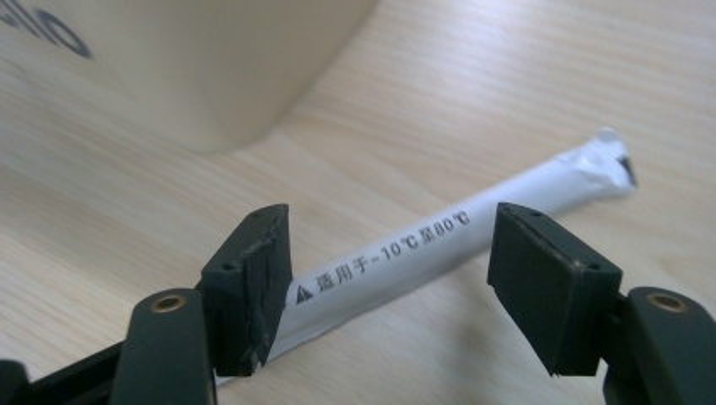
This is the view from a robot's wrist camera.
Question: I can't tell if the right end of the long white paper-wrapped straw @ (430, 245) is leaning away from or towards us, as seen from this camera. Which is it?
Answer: Away

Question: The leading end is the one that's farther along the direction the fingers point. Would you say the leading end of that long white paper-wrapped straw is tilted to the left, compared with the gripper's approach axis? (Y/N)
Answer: N

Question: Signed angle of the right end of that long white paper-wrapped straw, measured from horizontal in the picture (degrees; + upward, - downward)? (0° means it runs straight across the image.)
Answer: 27

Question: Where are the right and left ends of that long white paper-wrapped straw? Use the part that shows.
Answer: (622, 145) and (259, 333)

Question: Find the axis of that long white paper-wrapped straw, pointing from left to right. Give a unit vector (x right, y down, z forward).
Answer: x=0.89, y=-0.41, z=0.22

